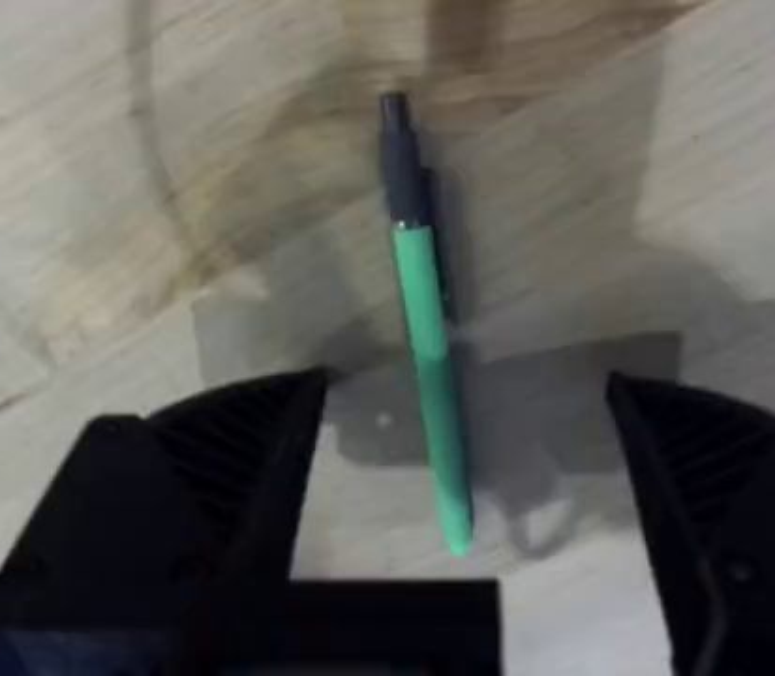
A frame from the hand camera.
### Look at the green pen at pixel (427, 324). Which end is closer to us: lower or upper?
upper

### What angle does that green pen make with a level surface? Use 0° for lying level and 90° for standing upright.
1°

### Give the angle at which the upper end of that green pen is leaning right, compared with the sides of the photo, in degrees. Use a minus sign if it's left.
-9

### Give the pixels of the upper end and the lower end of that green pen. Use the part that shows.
(391, 92) and (462, 554)

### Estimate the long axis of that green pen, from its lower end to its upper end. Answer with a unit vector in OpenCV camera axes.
[-0.16, -0.91, -0.39]

